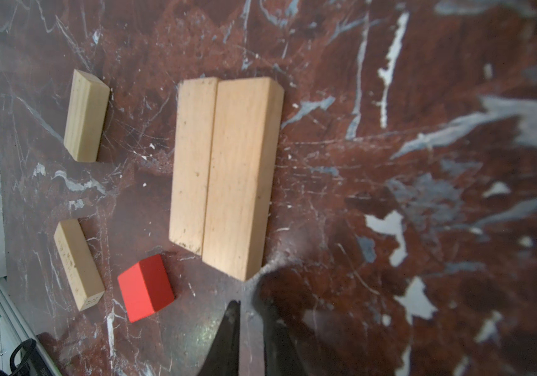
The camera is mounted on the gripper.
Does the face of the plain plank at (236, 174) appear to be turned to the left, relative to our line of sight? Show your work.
Normal (right, down, forward): [-0.43, 0.05, -0.90]
Result: yes
